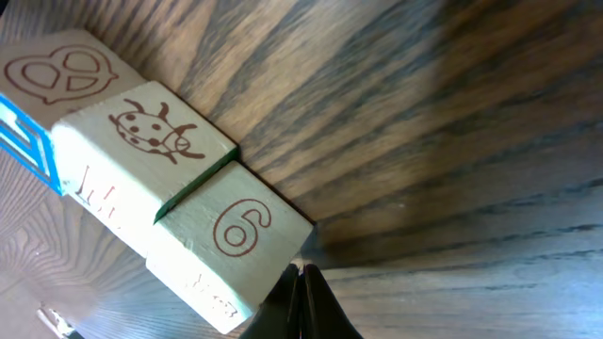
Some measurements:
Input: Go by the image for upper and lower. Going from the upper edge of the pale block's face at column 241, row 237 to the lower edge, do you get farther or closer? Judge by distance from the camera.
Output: closer
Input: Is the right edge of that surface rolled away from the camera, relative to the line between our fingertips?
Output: yep
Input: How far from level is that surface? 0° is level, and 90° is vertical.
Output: 82°
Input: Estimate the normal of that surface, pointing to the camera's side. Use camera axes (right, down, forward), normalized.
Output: [0.39, -0.47, -0.79]
